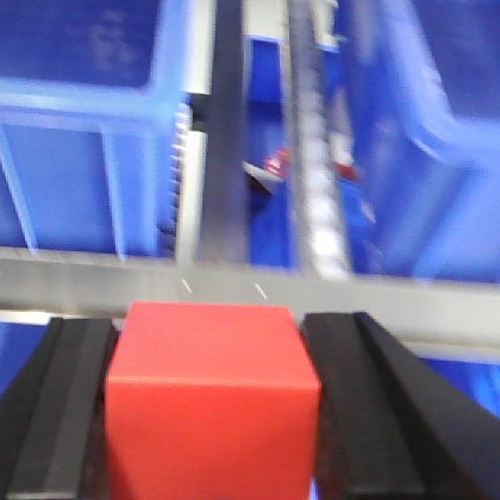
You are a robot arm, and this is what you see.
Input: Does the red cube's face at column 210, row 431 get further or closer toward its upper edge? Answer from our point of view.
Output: closer
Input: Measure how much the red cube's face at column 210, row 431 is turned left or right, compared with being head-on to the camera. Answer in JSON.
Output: {"direction": "right", "degrees": 3}
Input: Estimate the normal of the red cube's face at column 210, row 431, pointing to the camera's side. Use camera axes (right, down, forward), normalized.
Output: (0.11, 0.38, -0.92)
